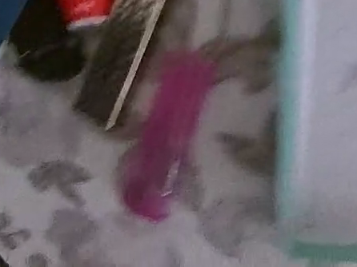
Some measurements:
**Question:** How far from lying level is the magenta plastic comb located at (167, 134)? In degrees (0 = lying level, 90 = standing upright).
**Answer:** 2°

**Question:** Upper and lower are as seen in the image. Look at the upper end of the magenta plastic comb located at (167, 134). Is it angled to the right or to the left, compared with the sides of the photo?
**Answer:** To the right

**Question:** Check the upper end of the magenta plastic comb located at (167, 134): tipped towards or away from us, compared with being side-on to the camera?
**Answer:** Towards us

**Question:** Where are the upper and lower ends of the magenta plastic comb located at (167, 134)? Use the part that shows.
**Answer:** (197, 51) and (135, 216)

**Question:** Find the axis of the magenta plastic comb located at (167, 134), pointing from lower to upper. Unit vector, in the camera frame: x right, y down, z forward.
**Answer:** (0.32, -0.92, -0.22)

